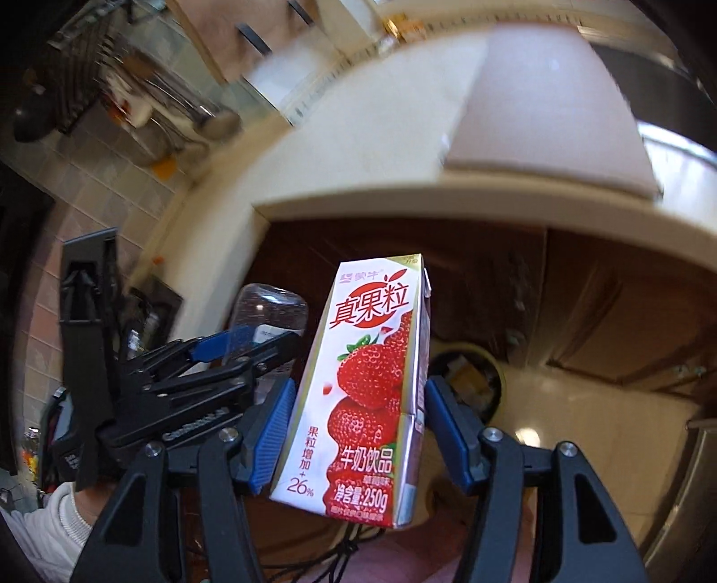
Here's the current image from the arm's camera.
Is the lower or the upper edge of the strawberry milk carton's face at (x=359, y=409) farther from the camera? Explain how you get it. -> Normal (right, down, forward): [-0.33, -0.62, -0.71]
Result: The upper edge
